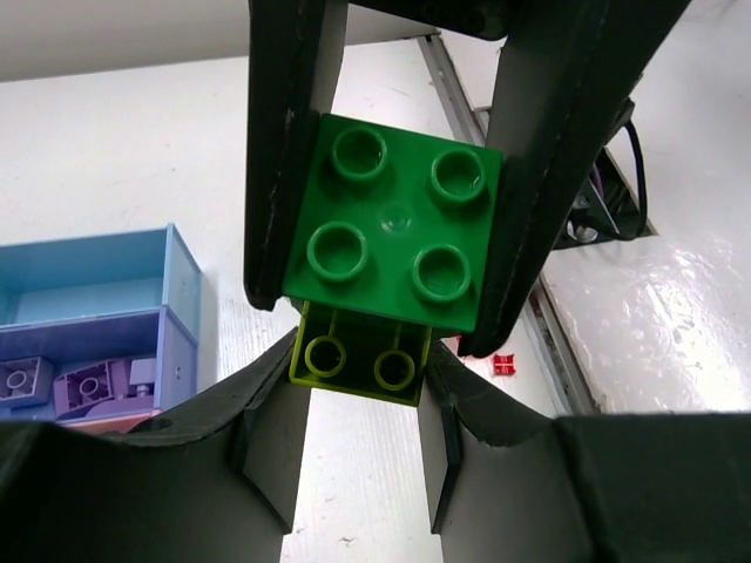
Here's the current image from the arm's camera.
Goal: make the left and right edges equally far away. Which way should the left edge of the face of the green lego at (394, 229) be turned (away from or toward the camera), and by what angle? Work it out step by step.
Normal (right, down, forward): [0.02, -0.04, -1.00]
Result: Turn it 4° away from the camera
